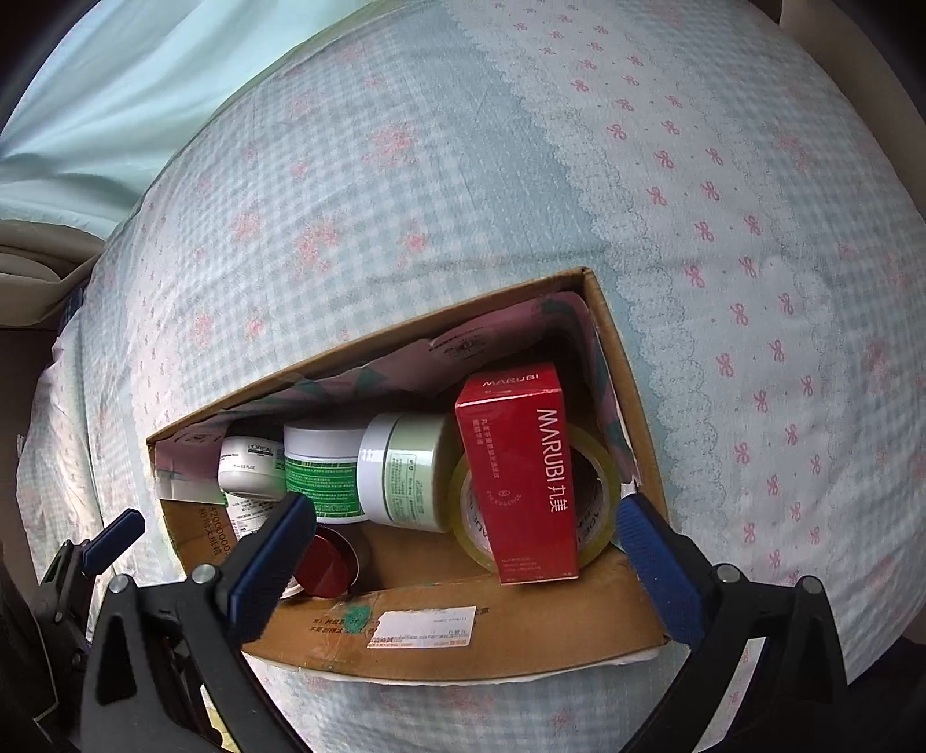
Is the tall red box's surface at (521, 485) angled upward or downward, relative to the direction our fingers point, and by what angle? down by 4 degrees
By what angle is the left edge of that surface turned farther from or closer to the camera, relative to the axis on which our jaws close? farther by 10 degrees
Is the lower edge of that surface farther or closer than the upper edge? farther
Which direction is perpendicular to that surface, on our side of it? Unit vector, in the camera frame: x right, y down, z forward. x=-0.17, y=0.27, z=-0.95
